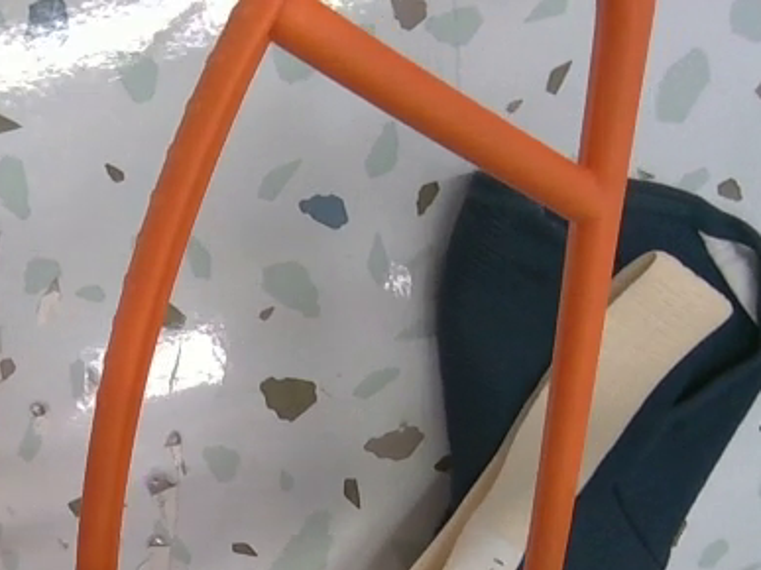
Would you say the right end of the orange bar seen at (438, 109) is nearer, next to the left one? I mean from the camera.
no

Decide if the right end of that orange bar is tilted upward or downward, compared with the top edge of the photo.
down

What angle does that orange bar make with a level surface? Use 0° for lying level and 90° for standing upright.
6 degrees

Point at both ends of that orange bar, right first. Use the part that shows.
(598, 212) and (281, 9)

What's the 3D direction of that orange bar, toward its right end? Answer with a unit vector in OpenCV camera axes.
[0.75, 0.41, 0.52]

